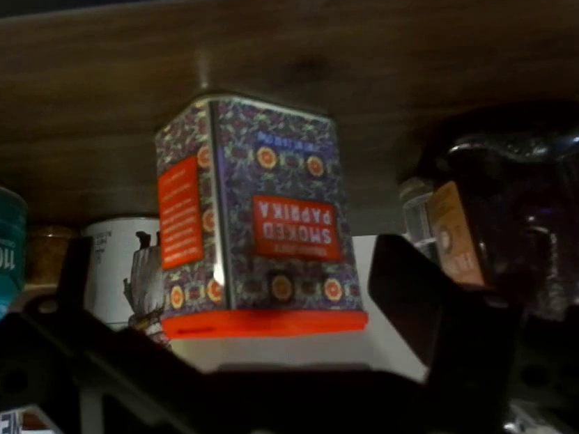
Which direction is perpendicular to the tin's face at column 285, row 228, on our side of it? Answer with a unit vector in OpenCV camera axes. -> x=0.63, y=-0.28, z=-0.72
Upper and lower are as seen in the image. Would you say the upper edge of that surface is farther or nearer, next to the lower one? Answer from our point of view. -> farther
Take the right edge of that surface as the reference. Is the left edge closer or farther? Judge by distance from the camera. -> closer
